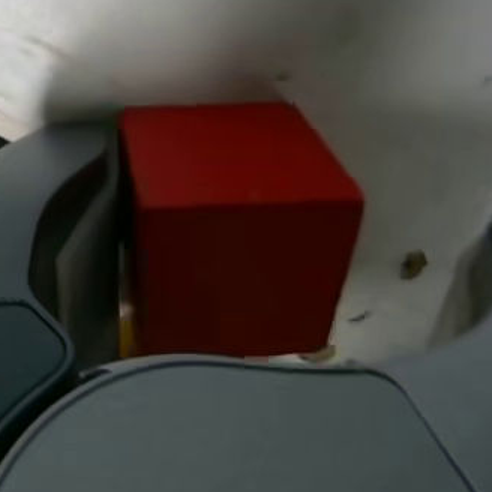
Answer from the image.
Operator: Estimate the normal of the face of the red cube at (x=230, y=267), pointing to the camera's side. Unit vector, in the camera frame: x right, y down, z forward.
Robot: [0.25, 0.56, -0.79]
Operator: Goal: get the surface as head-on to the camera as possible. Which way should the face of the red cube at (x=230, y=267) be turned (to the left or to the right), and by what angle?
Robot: turn it 16 deg left
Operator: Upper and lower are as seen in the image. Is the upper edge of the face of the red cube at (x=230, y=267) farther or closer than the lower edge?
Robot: closer
